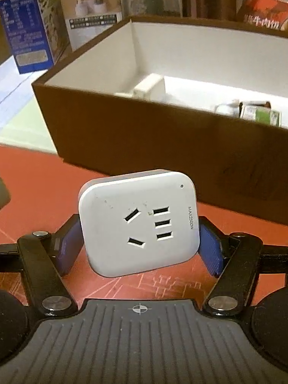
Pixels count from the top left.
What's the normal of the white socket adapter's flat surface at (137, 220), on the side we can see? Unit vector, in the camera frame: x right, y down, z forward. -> x=0.20, y=0.13, z=-0.97
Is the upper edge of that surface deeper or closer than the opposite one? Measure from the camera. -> Closer.
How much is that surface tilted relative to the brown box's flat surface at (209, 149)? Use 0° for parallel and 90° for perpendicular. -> 59 deg.
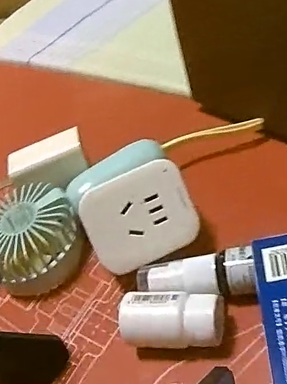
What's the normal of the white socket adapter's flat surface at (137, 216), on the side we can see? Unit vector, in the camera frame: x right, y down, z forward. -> x=0.02, y=0.03, z=-1.00
